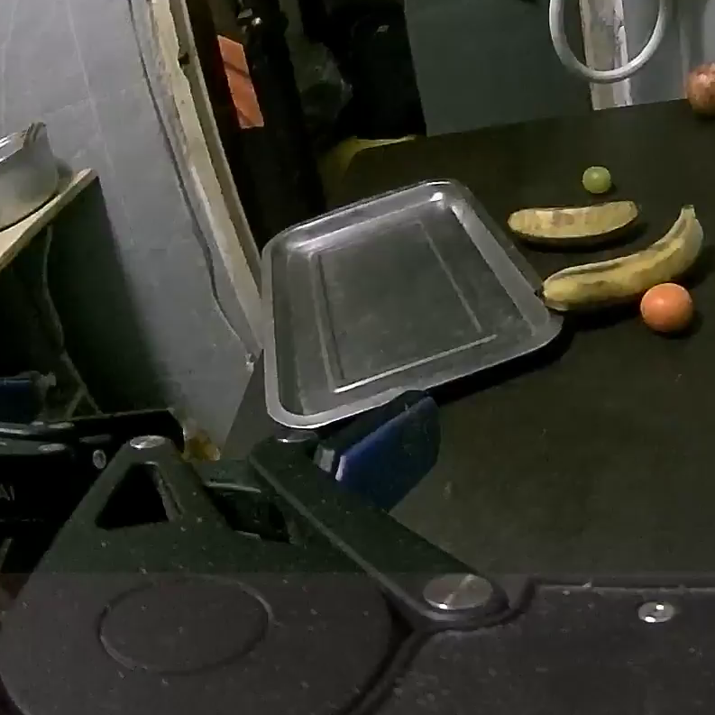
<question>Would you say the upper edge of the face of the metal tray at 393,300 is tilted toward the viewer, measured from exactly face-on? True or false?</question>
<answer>False</answer>
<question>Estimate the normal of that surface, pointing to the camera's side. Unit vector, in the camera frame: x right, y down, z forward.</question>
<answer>x=-0.32, y=-0.76, z=-0.56</answer>
